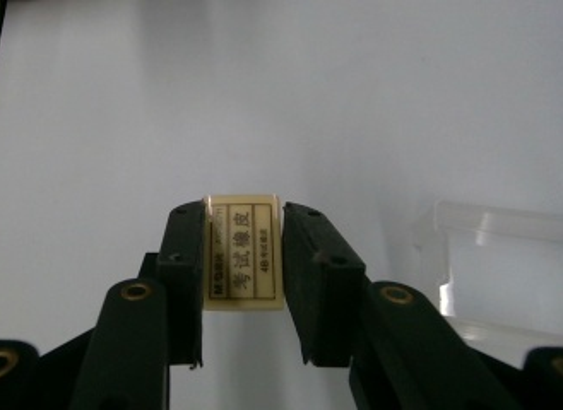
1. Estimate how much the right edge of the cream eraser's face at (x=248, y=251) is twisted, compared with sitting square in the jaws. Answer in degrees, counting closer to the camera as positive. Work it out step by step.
Normal (right, down, forward): x=0.12, y=-0.29, z=-0.95
Line between the fingertips: x=0.98, y=0.01, z=0.20
Result: 4
